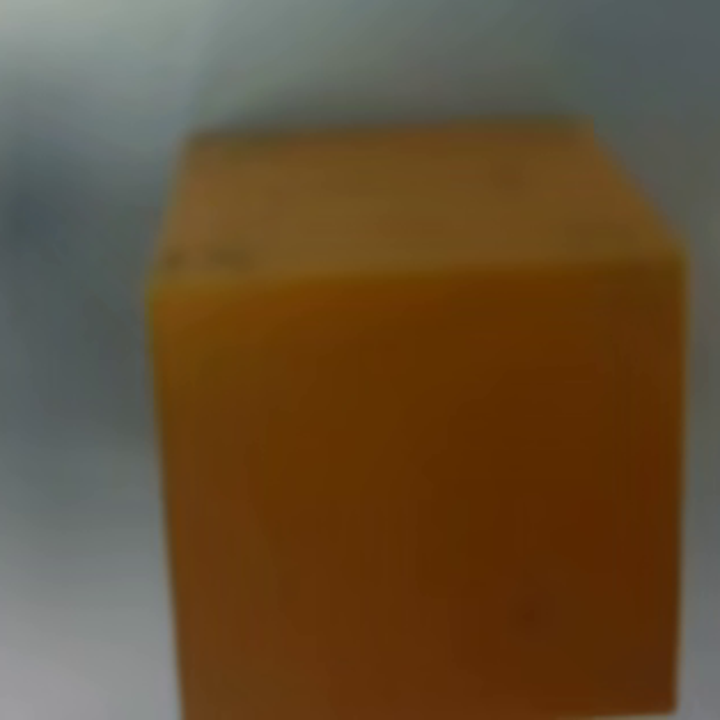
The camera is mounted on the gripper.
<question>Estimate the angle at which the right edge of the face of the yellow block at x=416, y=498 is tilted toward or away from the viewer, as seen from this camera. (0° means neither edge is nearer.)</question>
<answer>away from the viewer by 8°</answer>
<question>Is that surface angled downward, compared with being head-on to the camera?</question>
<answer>yes</answer>
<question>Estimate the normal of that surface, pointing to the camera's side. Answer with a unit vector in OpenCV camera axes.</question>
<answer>[0.08, 0.39, -0.92]</answer>
